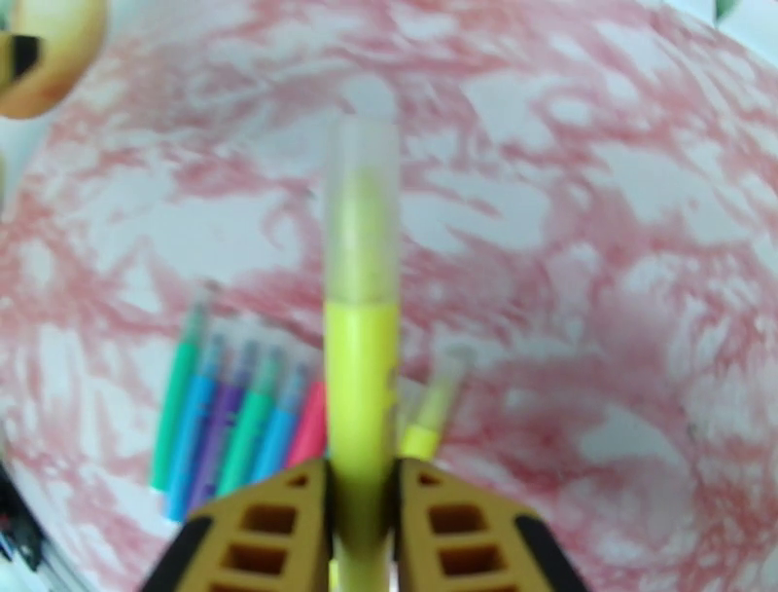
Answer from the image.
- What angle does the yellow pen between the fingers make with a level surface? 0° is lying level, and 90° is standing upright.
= 21 degrees.
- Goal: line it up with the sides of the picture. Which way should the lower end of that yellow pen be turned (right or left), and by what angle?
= 0 degrees.
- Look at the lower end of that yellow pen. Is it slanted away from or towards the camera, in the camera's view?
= Away.
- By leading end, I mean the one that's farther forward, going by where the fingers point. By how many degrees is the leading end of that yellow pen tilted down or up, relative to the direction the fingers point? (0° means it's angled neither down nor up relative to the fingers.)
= Up by 66 degrees.
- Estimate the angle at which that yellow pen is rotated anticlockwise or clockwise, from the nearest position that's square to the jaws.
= Clockwise by 1 degree.
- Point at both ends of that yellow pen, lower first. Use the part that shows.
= (360, 591) and (363, 117)
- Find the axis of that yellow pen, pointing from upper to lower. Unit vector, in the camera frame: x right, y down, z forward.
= x=-0.01, y=1.00, z=0.09
